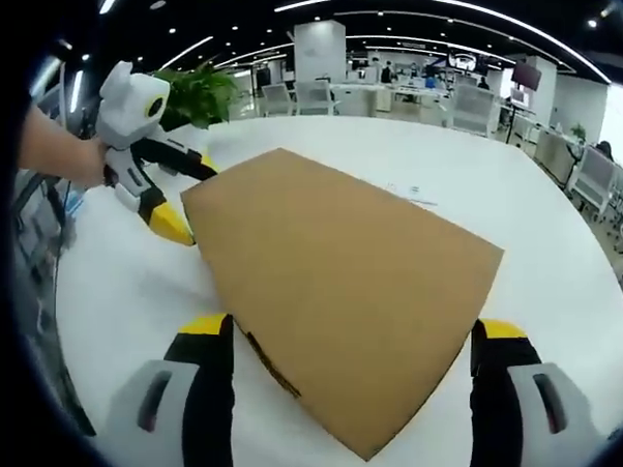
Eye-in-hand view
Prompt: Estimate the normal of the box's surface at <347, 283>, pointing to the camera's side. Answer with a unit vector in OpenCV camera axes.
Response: [-0.14, -0.73, -0.67]

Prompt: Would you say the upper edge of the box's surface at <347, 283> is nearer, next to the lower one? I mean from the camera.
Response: no

